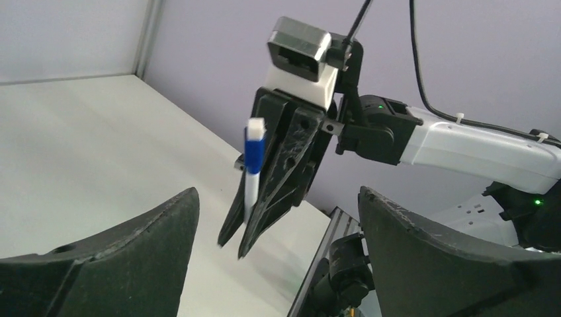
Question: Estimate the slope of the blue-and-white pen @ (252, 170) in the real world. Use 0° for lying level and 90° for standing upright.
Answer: 66°

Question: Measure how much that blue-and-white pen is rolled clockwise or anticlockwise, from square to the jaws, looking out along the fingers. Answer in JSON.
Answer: {"direction": "clockwise", "degrees": 8}

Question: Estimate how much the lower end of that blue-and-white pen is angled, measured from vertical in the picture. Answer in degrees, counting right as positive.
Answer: -5

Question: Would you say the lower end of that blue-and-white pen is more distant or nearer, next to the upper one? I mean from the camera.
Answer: more distant

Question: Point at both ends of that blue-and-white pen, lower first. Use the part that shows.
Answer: (248, 224) and (257, 117)

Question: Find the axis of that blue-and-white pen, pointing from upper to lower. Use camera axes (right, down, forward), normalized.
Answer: [-0.12, 0.69, 0.72]

